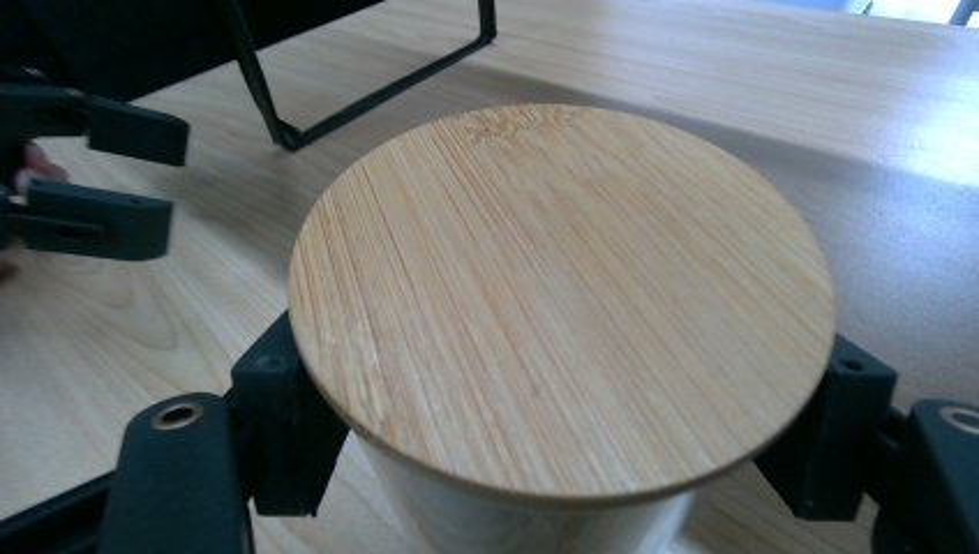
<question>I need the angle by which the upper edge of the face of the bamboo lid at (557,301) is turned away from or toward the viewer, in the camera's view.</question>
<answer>Away by 42 degrees.</answer>
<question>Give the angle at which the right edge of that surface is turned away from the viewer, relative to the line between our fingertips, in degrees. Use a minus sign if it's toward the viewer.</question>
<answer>-1</answer>
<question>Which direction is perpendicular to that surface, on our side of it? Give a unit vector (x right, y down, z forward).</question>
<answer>[-0.02, -0.70, -0.72]</answer>
